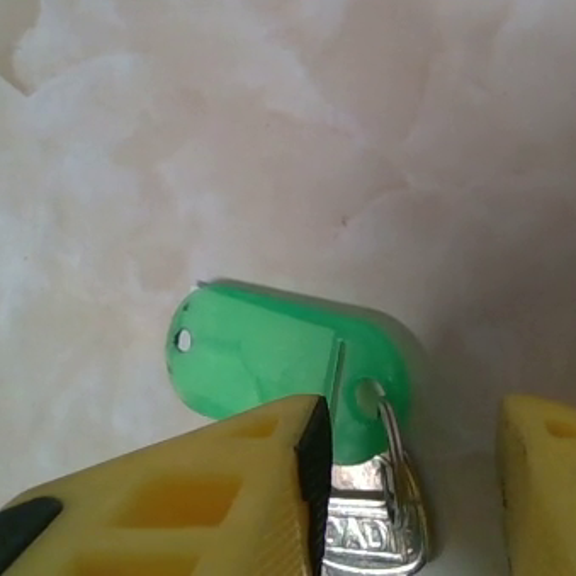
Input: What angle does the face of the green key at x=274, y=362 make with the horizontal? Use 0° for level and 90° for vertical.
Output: 3 degrees
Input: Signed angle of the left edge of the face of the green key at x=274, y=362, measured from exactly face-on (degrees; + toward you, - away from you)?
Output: -40
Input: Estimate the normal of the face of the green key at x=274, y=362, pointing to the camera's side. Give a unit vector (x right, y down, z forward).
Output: (-0.62, 0.05, -0.78)
